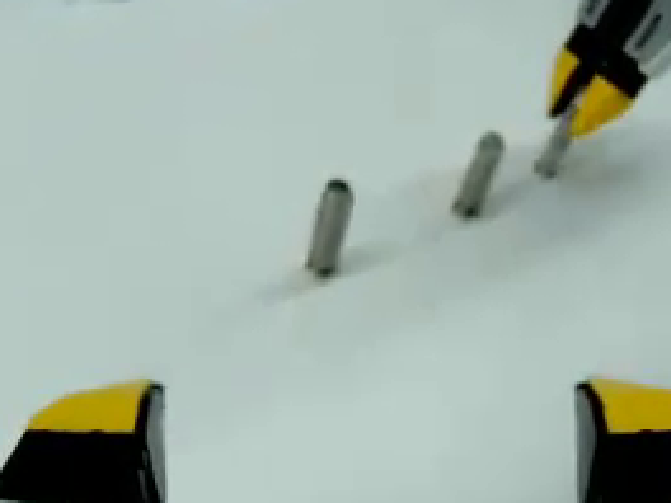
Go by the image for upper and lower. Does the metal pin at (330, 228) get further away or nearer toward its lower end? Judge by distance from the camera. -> further away
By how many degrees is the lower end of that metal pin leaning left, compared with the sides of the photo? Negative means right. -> 14
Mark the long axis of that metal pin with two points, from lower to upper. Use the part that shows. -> (318, 275) and (342, 181)
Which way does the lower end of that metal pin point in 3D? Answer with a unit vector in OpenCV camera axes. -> (-0.18, 0.66, 0.73)
